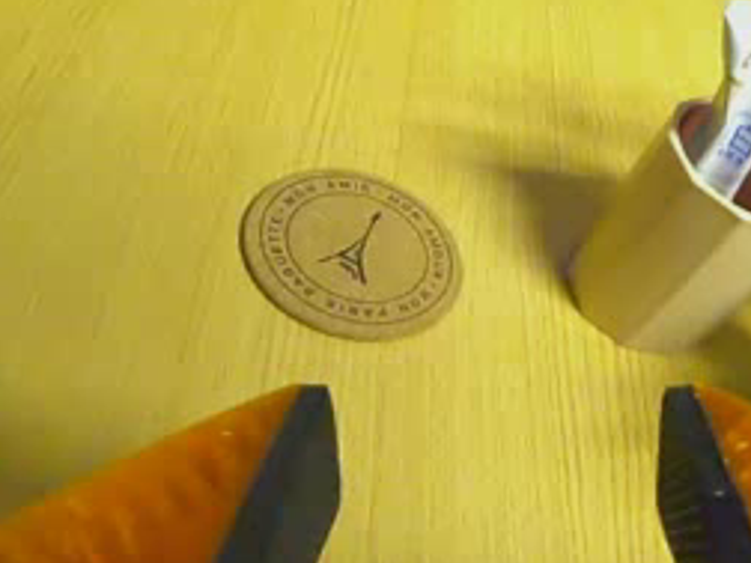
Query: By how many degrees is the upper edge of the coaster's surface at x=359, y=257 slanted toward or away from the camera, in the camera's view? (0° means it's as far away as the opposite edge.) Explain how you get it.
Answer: Normal (right, down, forward): [0.28, -0.51, -0.82]
Result: 33° away
